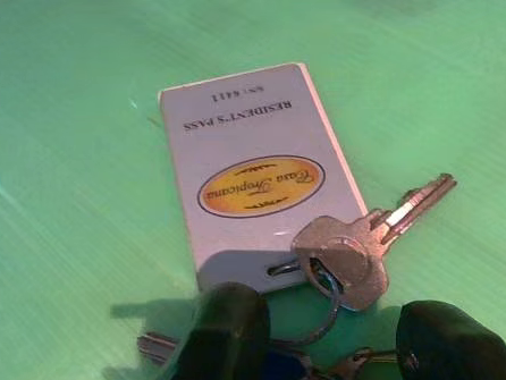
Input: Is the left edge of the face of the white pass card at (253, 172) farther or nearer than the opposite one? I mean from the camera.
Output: farther
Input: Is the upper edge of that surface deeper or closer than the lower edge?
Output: deeper
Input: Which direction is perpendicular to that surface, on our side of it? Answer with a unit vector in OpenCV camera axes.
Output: x=-0.17, y=-0.59, z=-0.79
